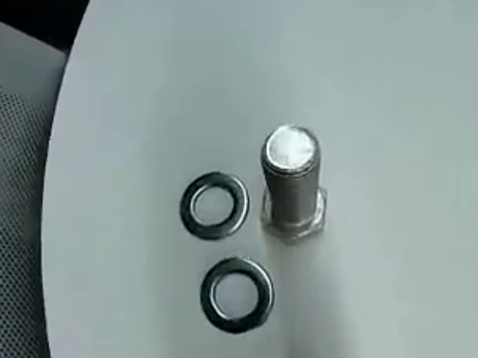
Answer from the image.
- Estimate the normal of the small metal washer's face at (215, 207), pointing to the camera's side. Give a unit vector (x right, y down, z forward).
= x=-0.19, y=-0.41, z=-0.89
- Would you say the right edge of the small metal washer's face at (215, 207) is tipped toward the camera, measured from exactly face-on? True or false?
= True
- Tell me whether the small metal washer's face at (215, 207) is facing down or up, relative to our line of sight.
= Up
